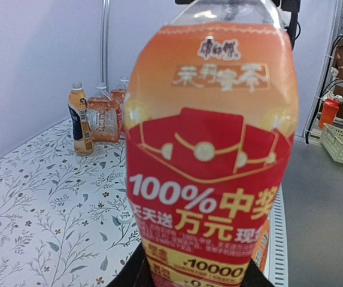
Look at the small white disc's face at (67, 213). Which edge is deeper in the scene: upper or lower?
upper
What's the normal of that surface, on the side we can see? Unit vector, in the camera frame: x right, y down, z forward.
x=0.06, y=-0.86, z=-0.50
